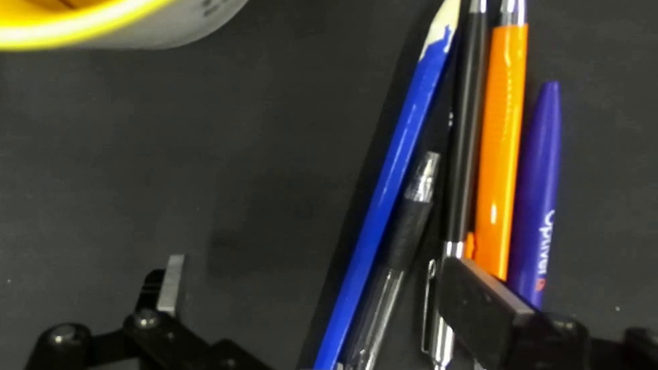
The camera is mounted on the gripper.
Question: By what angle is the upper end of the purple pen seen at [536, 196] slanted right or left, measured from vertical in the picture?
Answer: 5 degrees right

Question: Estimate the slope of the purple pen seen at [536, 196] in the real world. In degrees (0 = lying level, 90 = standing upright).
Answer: 6 degrees

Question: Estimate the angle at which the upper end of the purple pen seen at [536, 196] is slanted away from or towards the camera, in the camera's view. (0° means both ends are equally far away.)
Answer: 11 degrees towards

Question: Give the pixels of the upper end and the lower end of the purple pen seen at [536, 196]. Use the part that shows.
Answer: [546, 82] and [525, 305]

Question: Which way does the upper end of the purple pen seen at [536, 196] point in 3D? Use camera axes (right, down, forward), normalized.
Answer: (-0.02, -0.99, -0.17)

